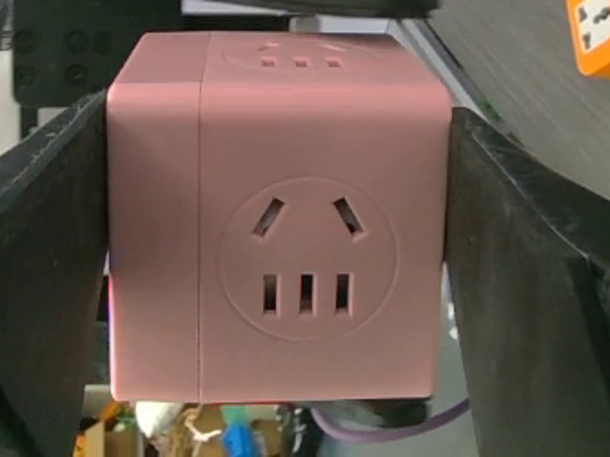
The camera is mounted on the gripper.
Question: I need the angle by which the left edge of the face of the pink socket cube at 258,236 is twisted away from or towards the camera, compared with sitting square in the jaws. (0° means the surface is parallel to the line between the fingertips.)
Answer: Towards by 2 degrees.

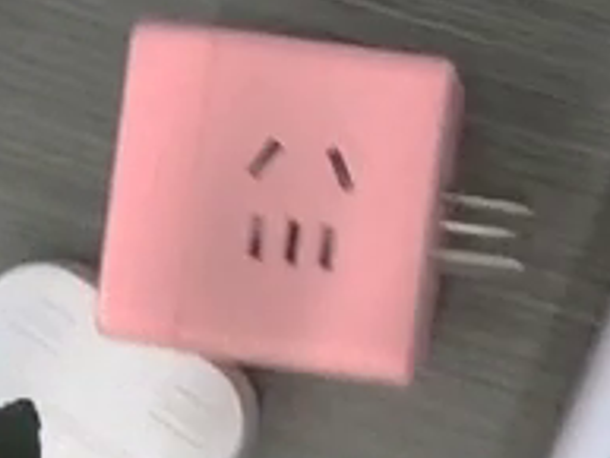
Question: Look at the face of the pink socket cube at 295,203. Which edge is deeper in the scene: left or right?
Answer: Left.

